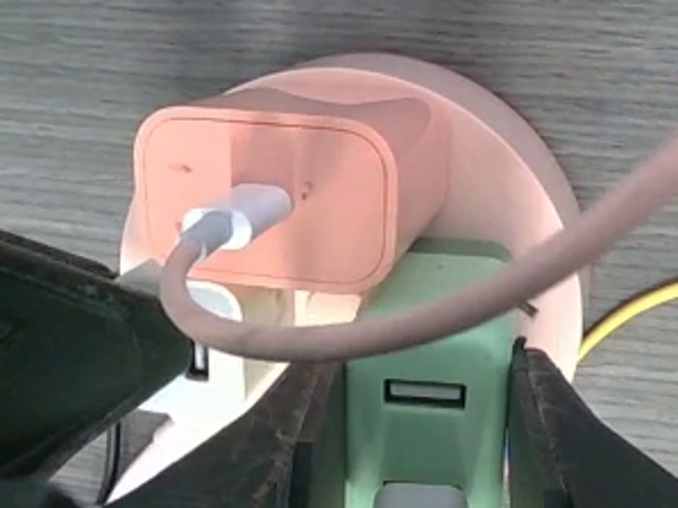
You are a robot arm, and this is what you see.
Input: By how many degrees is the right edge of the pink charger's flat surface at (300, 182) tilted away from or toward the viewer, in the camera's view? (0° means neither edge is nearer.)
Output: 19° toward the viewer
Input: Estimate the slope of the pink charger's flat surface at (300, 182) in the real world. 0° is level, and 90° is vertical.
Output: 6°
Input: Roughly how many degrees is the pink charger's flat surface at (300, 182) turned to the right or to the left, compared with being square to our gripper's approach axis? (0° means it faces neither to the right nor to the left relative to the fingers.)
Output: 13° to the left
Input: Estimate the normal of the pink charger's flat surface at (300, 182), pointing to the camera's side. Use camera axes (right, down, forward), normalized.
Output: [-0.29, 0.19, -0.94]
